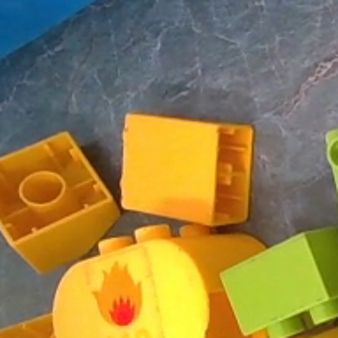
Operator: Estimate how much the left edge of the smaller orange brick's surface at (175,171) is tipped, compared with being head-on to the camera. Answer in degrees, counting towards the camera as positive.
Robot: -48
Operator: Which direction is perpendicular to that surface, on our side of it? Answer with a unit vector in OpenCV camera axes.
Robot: x=-0.75, y=0.02, z=-0.67
